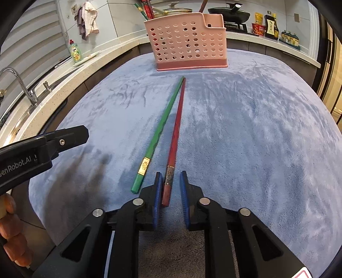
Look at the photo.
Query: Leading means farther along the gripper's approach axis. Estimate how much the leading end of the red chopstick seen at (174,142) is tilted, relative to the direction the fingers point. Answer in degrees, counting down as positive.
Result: -38
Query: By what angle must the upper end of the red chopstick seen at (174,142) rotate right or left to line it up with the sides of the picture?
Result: turn it left by 9 degrees
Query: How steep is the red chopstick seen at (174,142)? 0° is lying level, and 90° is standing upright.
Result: 1 degree
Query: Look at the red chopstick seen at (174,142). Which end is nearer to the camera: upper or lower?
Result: lower
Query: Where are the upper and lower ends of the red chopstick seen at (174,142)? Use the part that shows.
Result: (184,77) and (164,206)
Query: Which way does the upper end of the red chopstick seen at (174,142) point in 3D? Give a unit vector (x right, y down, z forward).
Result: (0.14, -0.77, 0.63)
